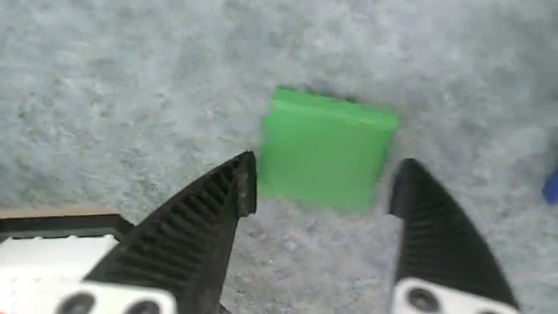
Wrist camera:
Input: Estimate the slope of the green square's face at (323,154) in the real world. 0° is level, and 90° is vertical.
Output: 2 degrees
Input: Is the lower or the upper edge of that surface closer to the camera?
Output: upper
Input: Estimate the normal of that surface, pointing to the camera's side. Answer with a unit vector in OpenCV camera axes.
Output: [-0.13, 0.63, -0.77]
